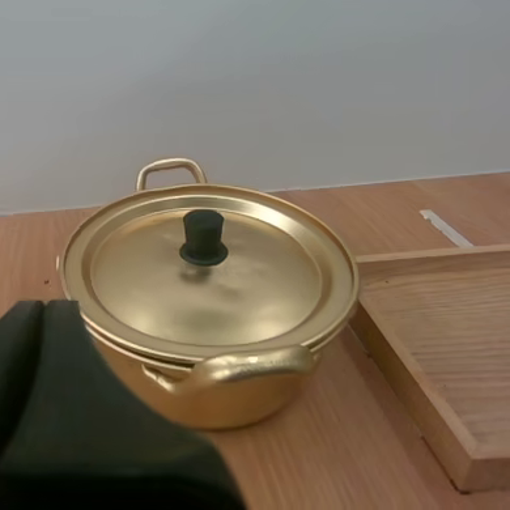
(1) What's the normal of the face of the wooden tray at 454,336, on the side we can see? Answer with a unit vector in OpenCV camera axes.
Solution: (0.07, -0.82, -0.57)
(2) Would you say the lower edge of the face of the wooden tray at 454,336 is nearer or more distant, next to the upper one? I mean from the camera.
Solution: Nearer.
